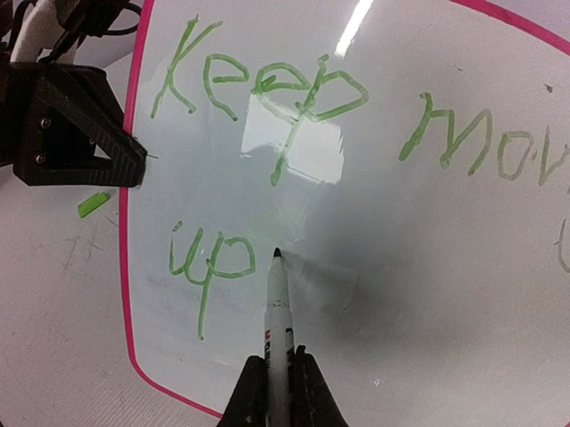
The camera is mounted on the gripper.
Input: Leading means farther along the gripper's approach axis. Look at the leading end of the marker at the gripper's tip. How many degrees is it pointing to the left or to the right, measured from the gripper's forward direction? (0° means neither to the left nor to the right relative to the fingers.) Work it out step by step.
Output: Ends: upper [277, 248]; lower [281, 426]
Axis, lower to upper (right, down, forward): [-0.03, -0.48, 0.87]
Fingers: [-0.02, -0.44, 0.90]
Result: 1° to the left.
